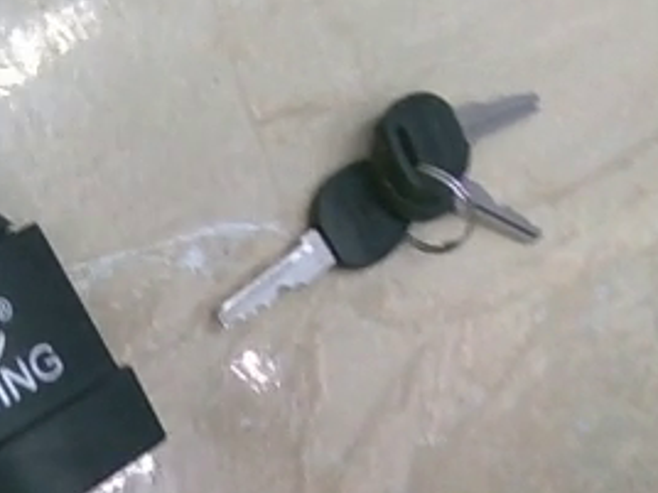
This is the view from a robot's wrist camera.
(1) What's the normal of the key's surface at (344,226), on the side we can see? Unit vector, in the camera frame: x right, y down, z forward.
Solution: [0.41, -0.11, -0.91]
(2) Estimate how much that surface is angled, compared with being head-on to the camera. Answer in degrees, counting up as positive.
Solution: 8
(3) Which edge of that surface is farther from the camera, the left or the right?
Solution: the right edge
